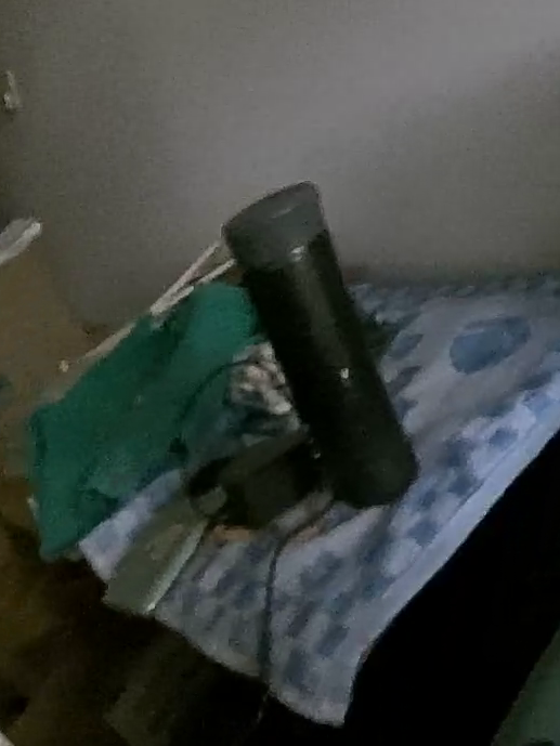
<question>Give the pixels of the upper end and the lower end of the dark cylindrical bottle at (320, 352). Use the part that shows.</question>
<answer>(266, 196) and (387, 504)</answer>
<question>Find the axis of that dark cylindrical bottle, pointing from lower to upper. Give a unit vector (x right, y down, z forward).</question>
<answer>[-0.42, -0.85, -0.32]</answer>
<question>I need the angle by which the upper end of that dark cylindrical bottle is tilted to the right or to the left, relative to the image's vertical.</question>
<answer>Left by 21 degrees</answer>
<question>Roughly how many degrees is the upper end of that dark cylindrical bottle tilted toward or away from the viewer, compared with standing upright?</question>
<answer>0 degrees</answer>
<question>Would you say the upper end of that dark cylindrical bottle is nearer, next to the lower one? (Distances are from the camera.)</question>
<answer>Yes</answer>
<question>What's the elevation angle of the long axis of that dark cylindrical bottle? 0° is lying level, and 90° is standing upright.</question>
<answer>90 degrees</answer>
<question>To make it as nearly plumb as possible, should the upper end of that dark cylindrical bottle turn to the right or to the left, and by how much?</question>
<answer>0 degrees</answer>
